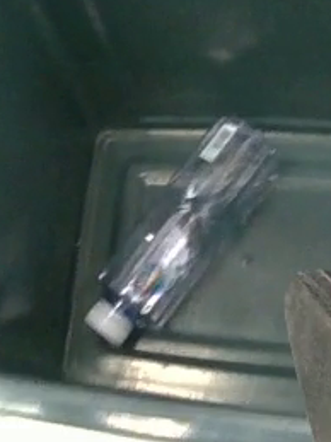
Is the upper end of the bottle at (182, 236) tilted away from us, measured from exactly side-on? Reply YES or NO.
YES
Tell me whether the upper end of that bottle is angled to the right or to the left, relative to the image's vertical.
To the right
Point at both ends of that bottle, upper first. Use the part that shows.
(261, 133) and (103, 339)
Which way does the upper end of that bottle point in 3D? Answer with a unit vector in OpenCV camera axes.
x=0.60, y=-0.77, z=0.20
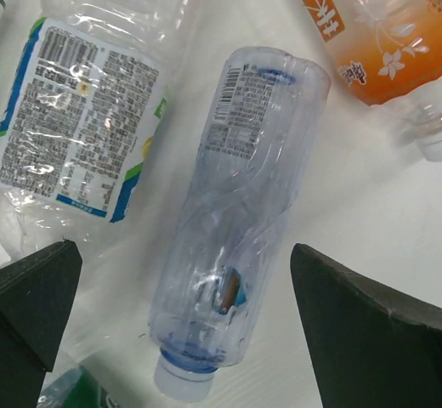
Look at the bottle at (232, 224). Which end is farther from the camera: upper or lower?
The lower end
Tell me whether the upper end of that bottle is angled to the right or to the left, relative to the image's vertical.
To the right
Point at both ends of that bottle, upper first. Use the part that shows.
(282, 51) and (181, 400)
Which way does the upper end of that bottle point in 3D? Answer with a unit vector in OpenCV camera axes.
x=0.27, y=-0.95, z=-0.14
